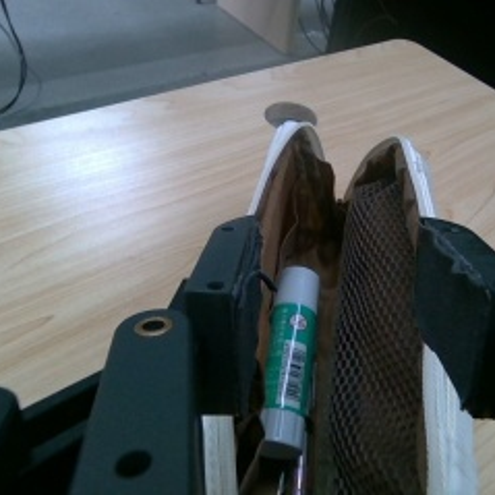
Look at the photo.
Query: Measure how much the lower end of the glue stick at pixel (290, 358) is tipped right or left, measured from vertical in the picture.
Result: left by 5°
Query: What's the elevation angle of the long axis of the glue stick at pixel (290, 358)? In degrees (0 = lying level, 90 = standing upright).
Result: 1°
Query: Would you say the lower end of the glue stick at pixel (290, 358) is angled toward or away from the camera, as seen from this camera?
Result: toward the camera
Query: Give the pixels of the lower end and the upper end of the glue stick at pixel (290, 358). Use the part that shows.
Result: (281, 459) and (298, 267)
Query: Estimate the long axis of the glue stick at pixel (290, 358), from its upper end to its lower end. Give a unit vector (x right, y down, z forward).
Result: (-0.15, 0.75, -0.64)
